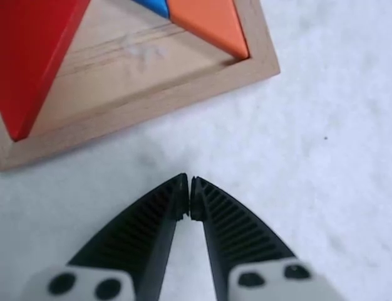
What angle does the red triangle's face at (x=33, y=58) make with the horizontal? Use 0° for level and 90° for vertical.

2°

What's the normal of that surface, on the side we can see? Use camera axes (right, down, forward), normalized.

x=0.03, y=0.04, z=-1.00

